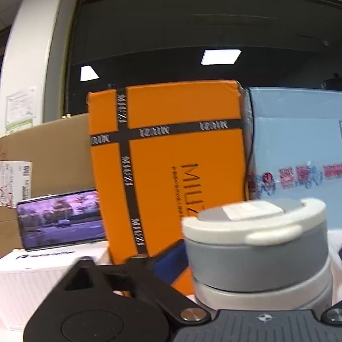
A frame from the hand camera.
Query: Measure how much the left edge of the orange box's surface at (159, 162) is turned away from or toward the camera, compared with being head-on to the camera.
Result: Toward the camera by 2°
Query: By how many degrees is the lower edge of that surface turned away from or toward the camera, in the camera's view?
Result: Away from the camera by 1°
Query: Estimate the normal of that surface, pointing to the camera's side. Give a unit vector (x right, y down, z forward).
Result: (0.08, 0.04, -1.00)
